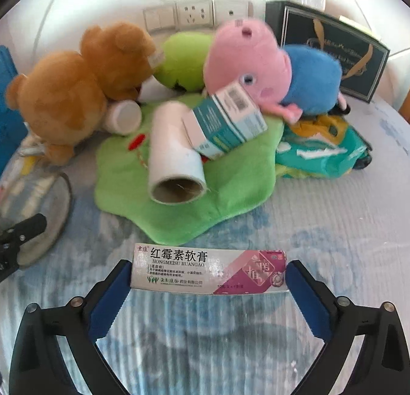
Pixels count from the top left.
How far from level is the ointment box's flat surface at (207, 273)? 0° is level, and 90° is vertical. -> 10 degrees
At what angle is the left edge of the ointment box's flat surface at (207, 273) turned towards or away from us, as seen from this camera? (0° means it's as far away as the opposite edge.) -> towards us by 6 degrees
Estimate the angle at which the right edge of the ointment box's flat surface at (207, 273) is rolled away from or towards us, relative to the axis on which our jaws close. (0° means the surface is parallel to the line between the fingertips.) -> away from us by 7 degrees
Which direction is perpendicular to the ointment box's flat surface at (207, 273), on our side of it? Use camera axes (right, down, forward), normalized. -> x=0.09, y=-0.42, z=-0.90
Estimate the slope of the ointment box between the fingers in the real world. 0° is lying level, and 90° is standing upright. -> 9 degrees
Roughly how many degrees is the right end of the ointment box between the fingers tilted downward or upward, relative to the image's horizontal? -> downward by 3 degrees
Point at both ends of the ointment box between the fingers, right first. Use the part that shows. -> (287, 273) and (132, 264)
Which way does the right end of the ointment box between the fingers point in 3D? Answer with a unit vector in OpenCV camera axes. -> x=0.99, y=0.10, z=0.05
